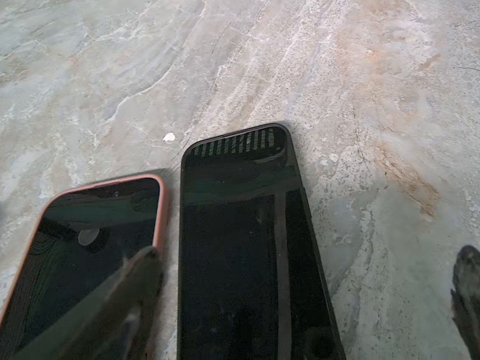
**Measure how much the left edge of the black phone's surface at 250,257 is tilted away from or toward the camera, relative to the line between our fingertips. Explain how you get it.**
Normal (right, down, forward): [-0.23, -0.43, -0.87]
Line between the fingertips: [0.98, 0.02, -0.20]
Result: 4° away

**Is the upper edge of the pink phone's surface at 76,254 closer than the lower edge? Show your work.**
Normal (right, down, forward): [-0.24, -0.43, -0.87]
Result: no

